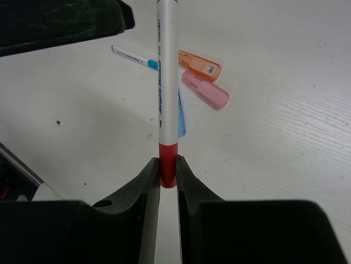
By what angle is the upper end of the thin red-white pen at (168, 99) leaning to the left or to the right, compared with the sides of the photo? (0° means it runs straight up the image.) 1 degree left
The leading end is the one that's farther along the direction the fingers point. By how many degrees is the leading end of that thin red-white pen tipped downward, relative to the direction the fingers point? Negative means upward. -50
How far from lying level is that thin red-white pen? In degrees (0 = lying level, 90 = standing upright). 19 degrees
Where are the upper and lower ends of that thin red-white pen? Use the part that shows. (167, 0) and (169, 187)
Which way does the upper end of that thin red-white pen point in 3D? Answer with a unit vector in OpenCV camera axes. [-0.01, -0.99, -0.17]
